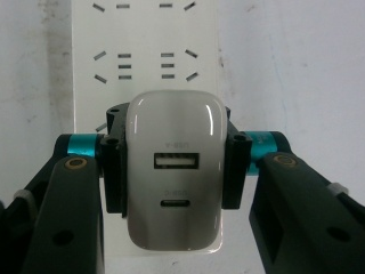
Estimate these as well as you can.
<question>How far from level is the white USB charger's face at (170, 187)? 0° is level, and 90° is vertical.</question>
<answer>10°.</answer>
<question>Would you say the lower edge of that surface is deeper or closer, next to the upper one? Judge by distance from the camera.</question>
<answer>Deeper.</answer>
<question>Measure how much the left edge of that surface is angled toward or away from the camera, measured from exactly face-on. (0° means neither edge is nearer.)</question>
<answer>Toward the camera by 4°.</answer>
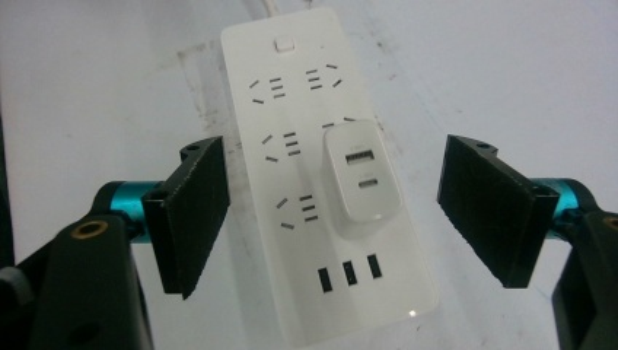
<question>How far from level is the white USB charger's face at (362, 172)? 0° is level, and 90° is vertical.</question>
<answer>2°.</answer>
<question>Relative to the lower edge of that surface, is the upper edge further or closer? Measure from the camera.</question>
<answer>Further.</answer>
